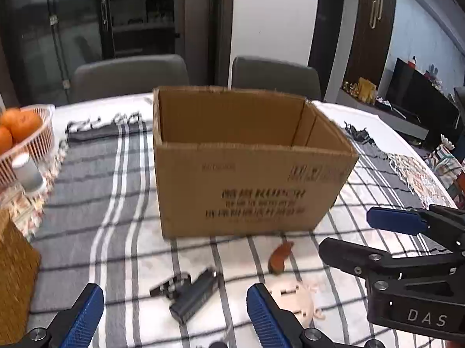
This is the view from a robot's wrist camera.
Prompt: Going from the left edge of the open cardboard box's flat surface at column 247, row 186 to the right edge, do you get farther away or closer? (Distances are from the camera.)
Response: farther away

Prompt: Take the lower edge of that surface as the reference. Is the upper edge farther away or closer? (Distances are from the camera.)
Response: closer

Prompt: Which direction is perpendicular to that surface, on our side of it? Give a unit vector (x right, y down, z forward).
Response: x=0.20, y=0.67, z=-0.71

